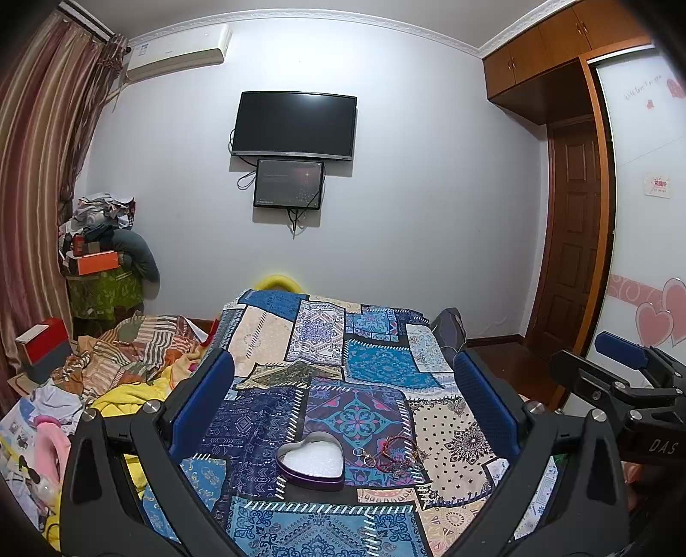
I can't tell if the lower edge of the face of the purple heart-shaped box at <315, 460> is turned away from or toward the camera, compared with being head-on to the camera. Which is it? Toward the camera.
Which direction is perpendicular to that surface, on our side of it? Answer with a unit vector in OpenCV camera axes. [-0.03, -1.00, -0.07]
